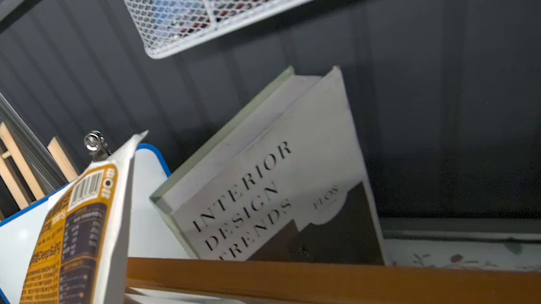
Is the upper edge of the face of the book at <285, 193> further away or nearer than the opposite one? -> Nearer
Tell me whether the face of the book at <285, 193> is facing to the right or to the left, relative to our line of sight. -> Right
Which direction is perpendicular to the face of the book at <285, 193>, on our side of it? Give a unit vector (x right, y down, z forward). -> x=0.67, y=0.26, z=-0.70
